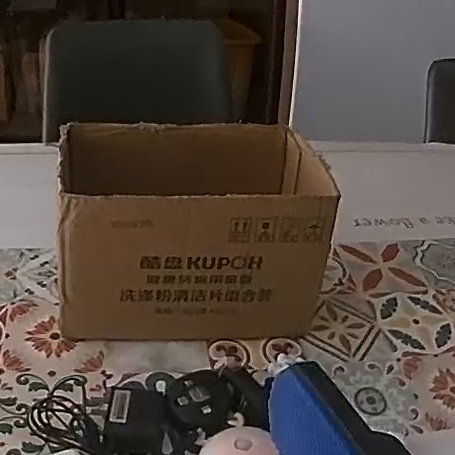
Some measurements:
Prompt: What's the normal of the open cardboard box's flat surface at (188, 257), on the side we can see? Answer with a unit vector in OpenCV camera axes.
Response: x=0.16, y=0.53, z=-0.83

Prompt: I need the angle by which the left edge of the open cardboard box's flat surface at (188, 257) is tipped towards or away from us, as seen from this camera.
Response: Towards by 7°.

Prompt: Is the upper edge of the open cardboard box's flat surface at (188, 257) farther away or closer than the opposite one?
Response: Closer.

